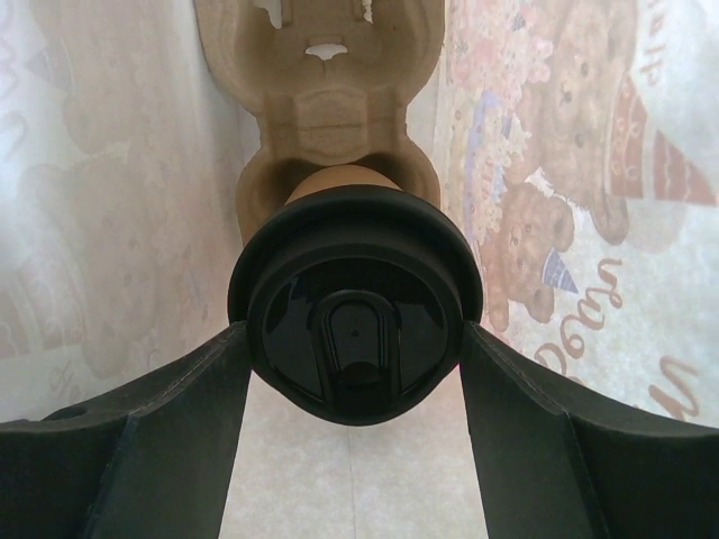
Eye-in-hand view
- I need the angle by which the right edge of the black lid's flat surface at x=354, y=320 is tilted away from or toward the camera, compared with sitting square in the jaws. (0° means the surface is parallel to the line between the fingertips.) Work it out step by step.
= Normal (right, down, forward): (-0.01, 0.46, -0.89)
Line between the fingertips: (1.00, 0.00, -0.01)
Result: 0 degrees
